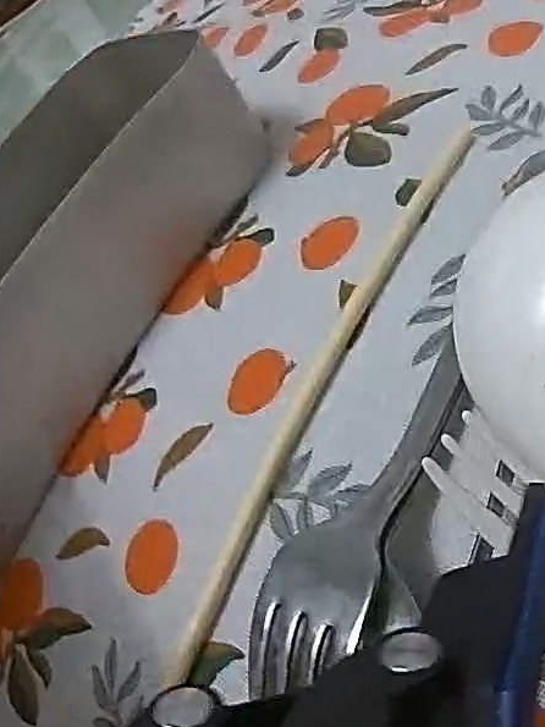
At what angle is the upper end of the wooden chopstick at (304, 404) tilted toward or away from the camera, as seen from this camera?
16 degrees away from the camera
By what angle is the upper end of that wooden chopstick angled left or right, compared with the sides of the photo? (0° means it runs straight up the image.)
28 degrees right
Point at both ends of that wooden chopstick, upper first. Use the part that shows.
(467, 128) and (172, 692)
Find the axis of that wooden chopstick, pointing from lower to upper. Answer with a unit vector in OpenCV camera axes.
(0.49, -0.83, 0.25)
